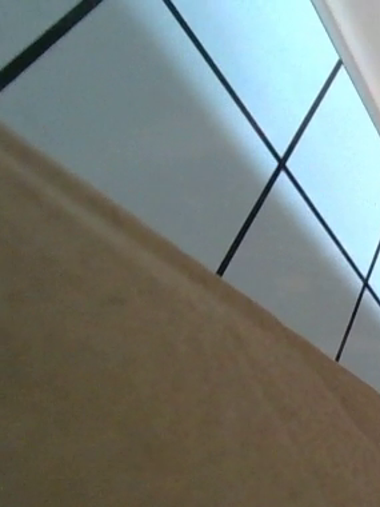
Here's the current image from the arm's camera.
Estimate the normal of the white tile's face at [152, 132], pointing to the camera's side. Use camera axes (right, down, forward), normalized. (0.65, -0.09, -0.75)
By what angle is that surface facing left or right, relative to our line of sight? 39° right.
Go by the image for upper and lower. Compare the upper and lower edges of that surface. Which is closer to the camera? The lower edge.
